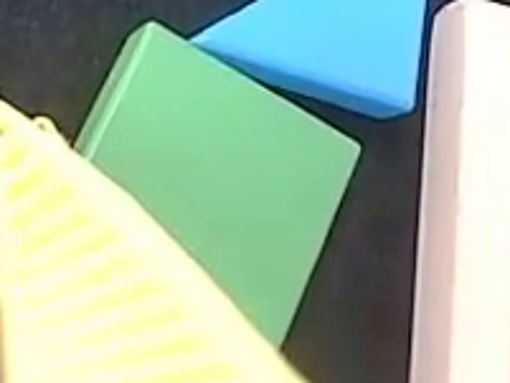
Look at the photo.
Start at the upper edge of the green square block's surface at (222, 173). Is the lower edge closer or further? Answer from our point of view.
closer
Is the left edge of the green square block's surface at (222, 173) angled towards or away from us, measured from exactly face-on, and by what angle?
towards by 26°
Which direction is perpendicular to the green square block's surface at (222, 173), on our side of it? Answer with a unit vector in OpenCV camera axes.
x=0.46, y=-0.11, z=-0.88
